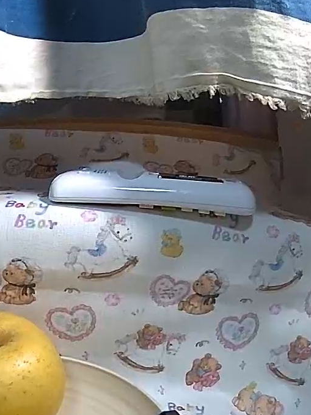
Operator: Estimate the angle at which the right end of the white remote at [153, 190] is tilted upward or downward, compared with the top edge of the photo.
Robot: 6 deg downward
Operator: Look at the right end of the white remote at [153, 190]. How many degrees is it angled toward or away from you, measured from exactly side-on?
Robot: 0 deg
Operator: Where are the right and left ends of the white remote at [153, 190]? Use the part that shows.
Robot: [256, 204] and [47, 183]
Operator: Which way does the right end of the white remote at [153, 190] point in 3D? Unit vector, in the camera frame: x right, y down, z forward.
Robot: x=1.00, y=0.08, z=0.00
